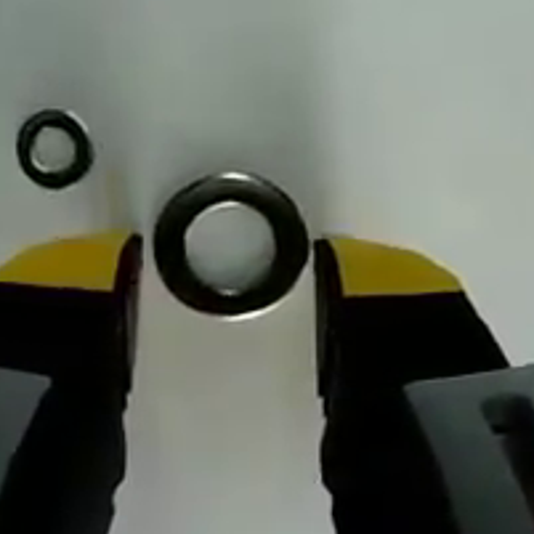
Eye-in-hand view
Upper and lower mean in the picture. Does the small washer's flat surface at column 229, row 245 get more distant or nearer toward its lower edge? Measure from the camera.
More distant
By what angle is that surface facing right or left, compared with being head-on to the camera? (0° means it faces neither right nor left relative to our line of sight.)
Right by 1°
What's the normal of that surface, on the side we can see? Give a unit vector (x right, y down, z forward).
[0.08, 0.23, -0.97]
